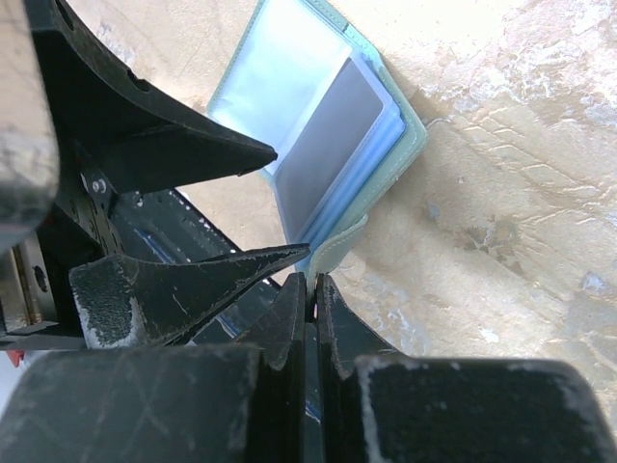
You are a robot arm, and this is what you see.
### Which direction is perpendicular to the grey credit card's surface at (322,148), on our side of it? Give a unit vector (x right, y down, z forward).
[-0.84, -0.29, -0.46]

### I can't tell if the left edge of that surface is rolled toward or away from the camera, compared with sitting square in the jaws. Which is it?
Away.

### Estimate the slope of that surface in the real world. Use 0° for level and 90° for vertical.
38 degrees.

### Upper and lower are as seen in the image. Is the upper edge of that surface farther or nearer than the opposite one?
Farther.

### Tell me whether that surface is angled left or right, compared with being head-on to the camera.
Left.

